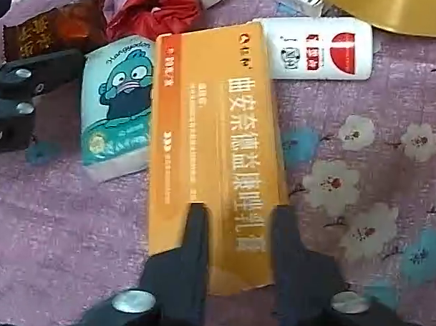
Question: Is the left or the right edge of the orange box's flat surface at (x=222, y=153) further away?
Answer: The left edge

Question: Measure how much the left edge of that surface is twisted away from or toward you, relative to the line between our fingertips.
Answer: Away from me by 7°

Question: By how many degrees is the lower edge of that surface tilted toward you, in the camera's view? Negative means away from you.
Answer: 22

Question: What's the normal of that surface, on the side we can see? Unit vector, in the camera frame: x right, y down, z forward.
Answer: [-0.16, -0.35, -0.92]

